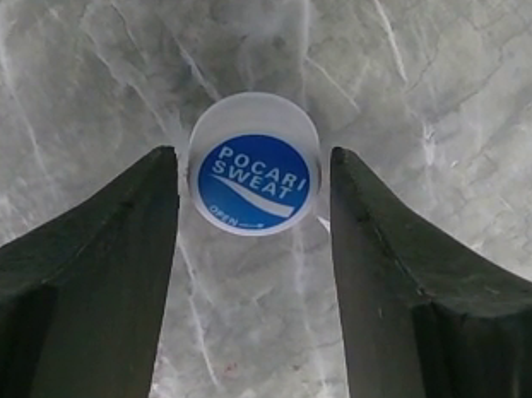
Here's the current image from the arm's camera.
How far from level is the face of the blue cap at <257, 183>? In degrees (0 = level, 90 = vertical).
11 degrees.
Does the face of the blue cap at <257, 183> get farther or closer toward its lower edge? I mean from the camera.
Farther.
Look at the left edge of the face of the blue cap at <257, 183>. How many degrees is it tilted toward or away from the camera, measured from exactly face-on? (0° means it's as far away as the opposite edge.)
1 degree toward the camera.
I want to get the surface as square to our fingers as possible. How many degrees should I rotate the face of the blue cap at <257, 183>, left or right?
Turn it 4 degrees left.
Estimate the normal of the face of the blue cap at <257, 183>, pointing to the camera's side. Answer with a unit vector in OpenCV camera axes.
[0.03, 0.40, -0.92]
